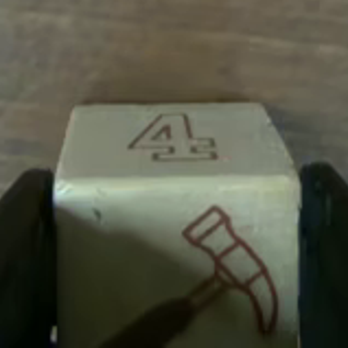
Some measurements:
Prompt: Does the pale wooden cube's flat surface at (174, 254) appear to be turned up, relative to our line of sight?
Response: No

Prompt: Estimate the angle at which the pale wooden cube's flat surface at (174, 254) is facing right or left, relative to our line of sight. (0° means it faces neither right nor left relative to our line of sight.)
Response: Right by 3°

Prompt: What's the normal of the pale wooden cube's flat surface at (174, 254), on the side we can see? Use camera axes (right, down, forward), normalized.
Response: x=0.05, y=0.31, z=-0.95

